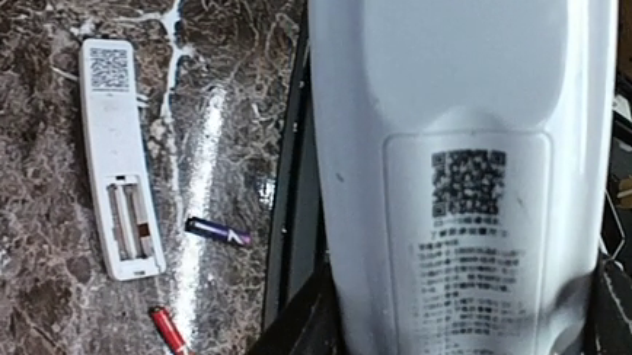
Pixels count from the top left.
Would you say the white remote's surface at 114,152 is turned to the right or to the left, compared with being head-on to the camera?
right
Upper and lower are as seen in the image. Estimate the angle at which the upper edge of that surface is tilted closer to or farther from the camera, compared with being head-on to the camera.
farther by 11 degrees
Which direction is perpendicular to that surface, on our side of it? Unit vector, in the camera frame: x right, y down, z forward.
(0.55, -0.17, -0.81)
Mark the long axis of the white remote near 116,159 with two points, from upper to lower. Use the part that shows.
104,39 and 141,277
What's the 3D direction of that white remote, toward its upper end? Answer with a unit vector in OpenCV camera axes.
(-0.23, -0.97, 0.04)
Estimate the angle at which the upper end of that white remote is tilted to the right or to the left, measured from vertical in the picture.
left by 9 degrees
